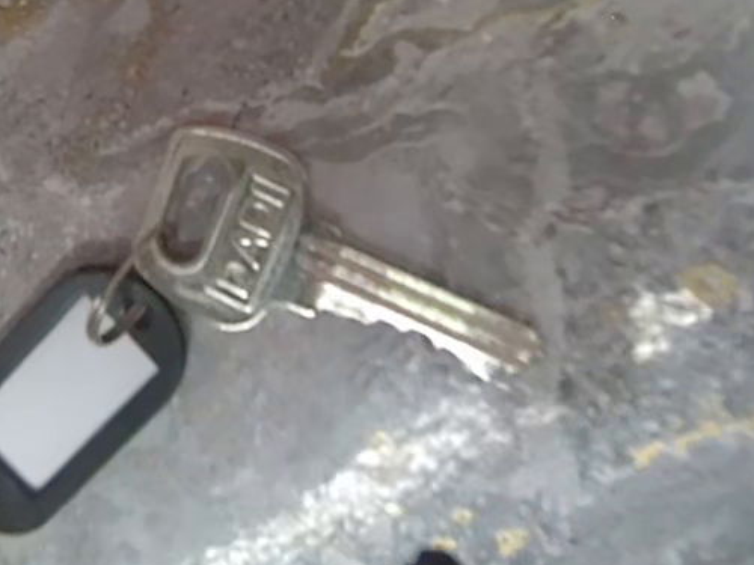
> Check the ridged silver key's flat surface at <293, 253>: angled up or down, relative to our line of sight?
Down.
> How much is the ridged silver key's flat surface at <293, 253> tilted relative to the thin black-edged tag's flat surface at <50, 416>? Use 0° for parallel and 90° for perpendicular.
1°.
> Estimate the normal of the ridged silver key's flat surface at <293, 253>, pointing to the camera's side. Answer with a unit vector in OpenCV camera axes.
[-0.06, 0.38, -0.92]
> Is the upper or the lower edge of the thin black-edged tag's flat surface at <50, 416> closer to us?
The upper edge.
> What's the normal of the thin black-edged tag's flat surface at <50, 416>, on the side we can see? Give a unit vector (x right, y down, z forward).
[-0.06, 0.39, -0.92]
